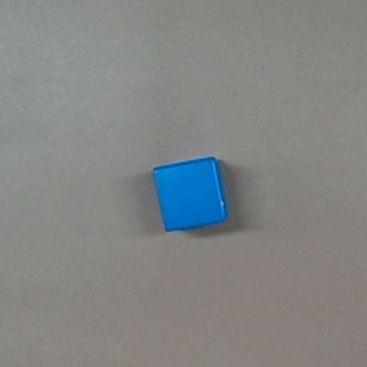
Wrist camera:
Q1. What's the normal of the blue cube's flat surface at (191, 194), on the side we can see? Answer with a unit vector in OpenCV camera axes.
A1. x=-0.11, y=0.04, z=-0.99

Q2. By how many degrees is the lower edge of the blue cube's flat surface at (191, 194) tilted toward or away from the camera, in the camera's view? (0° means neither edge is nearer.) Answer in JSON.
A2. {"direction": "away", "degrees": 3}

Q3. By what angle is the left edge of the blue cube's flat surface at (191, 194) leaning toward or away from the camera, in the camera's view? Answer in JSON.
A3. {"direction": "away", "degrees": 6}

